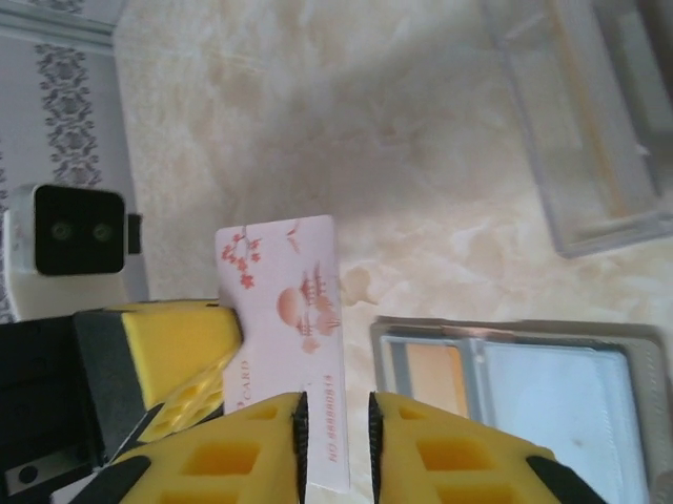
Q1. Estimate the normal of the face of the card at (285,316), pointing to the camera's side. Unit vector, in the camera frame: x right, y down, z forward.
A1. x=-0.56, y=0.06, z=-0.83

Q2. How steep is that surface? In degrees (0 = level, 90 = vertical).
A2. 16°.

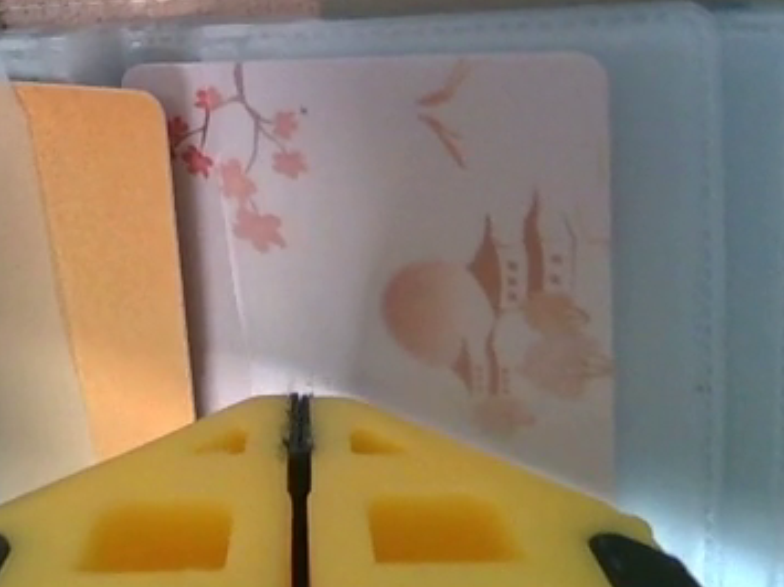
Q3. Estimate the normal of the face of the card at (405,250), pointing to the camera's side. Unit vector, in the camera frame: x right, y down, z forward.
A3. x=-0.27, y=0.42, z=-0.87

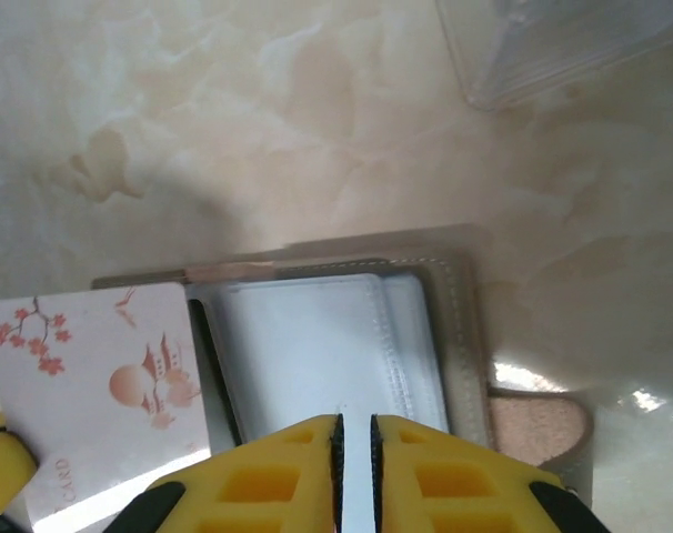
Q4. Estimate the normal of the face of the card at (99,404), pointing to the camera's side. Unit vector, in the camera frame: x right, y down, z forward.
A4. x=0.08, y=0.15, z=-0.99

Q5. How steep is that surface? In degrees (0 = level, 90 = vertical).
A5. 38°.

